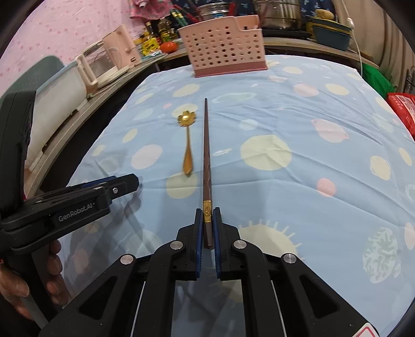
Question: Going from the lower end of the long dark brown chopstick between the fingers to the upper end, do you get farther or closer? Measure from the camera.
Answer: Farther

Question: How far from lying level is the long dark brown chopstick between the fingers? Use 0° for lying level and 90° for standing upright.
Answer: 3°

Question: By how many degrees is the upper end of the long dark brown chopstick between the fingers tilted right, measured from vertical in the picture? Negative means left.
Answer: -1

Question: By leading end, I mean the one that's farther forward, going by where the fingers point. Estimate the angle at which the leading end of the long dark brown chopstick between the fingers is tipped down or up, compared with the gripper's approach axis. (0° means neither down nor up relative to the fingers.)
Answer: Up by 35°

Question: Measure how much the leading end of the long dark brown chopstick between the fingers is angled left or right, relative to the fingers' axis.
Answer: Left by 2°

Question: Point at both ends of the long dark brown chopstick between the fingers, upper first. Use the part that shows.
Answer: (205, 98) and (208, 249)

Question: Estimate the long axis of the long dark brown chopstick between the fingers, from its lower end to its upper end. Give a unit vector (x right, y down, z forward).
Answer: [-0.02, -0.74, 0.67]

